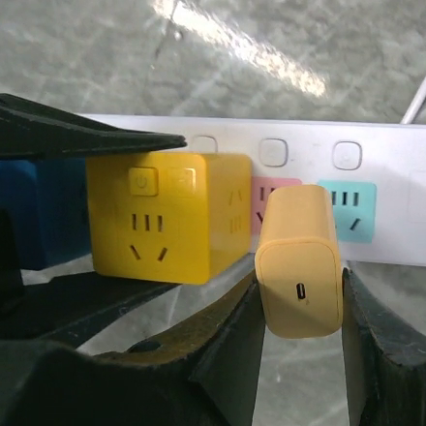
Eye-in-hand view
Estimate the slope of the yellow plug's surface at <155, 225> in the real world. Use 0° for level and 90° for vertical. 3°
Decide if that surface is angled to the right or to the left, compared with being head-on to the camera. Left
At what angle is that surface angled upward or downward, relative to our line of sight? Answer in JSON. {"direction": "down", "degrees": 13}
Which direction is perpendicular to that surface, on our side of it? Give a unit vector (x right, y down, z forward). [-0.39, 0.16, -0.91]
